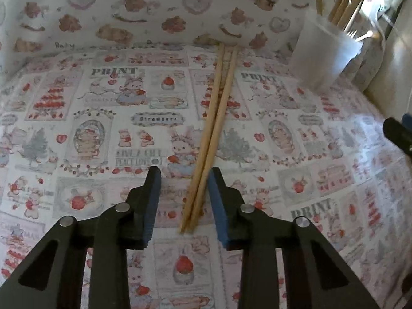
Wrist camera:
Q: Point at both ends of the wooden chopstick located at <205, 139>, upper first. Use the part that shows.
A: <224, 43> and <181, 233>
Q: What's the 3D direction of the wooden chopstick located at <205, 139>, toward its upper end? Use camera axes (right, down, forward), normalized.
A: [0.18, -0.85, 0.49]
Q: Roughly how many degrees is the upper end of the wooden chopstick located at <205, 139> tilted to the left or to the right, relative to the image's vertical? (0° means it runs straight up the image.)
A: To the right by 13 degrees
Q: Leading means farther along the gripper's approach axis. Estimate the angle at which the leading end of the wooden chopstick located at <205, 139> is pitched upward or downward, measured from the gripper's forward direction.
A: Upward by 37 degrees
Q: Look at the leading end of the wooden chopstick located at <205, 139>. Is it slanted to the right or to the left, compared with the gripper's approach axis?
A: To the right
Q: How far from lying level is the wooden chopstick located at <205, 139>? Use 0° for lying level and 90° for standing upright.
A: 0 degrees
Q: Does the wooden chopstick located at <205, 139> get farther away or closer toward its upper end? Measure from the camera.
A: Farther away
